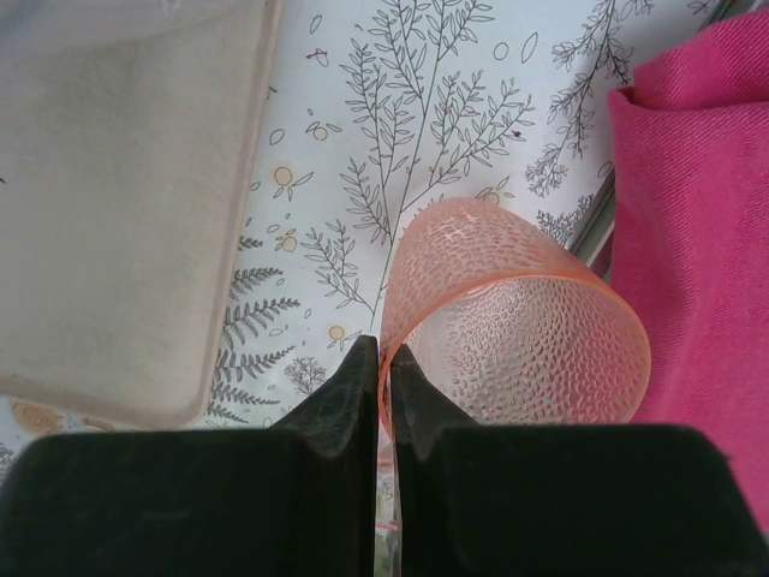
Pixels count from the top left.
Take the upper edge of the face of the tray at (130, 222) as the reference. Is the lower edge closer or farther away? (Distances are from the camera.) farther away
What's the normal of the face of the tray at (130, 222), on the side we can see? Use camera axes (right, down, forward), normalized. (-0.02, 0.49, -0.87)
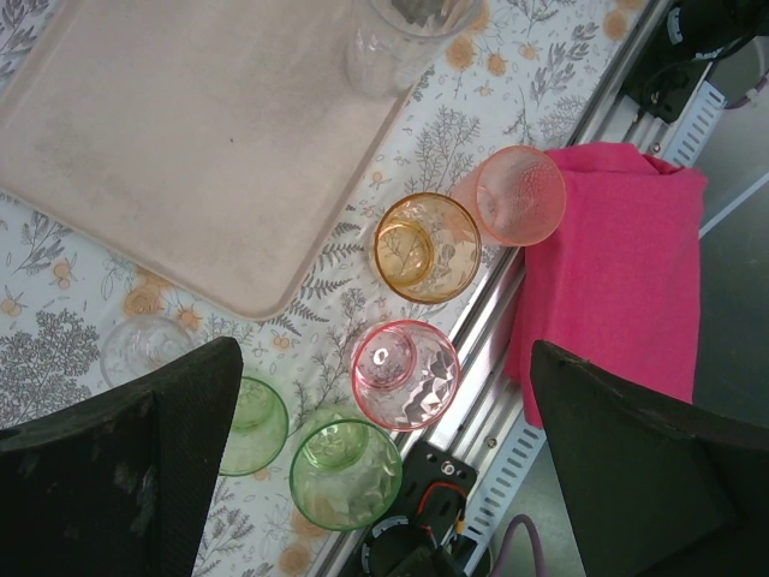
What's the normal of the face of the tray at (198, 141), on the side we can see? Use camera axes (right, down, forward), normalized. (0.22, 0.02, -0.98)
